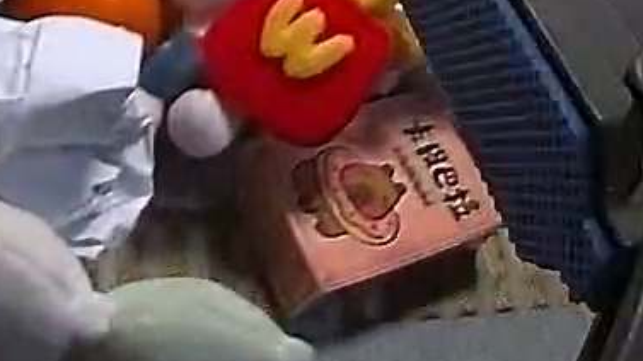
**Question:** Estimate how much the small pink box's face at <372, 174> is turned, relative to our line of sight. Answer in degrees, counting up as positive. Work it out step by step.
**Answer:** Normal (right, down, forward): x=0.40, y=-0.46, z=-0.79
Result: 31

